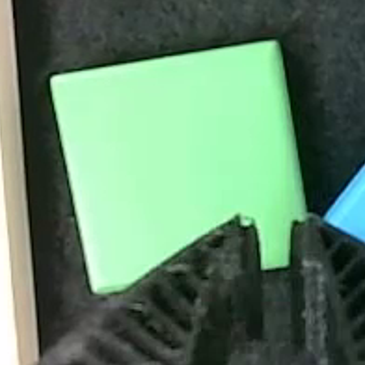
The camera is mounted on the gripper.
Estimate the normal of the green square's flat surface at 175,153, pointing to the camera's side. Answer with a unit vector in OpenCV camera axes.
(-0.20, 0.18, -0.96)
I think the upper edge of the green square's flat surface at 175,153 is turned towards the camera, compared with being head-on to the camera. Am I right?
Yes
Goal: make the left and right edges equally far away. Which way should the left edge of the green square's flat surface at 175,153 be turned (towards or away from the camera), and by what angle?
Turn it towards the camera by 12°
